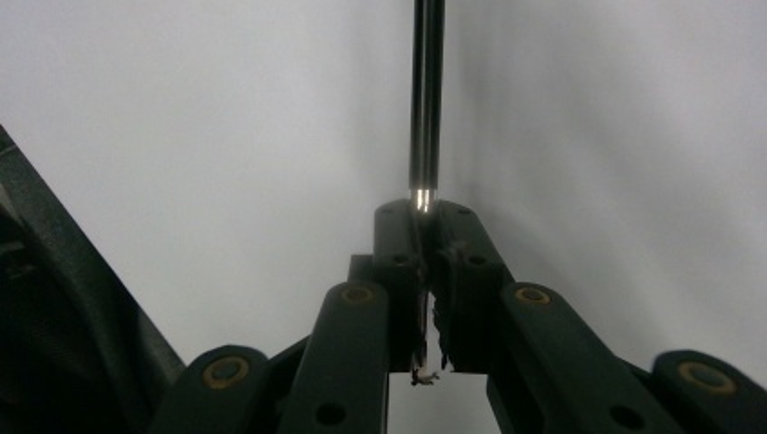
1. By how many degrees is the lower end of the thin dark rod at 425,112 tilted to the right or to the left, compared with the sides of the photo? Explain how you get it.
Ends: lower 423,210; upper 428,0
Result: 1 degree left.
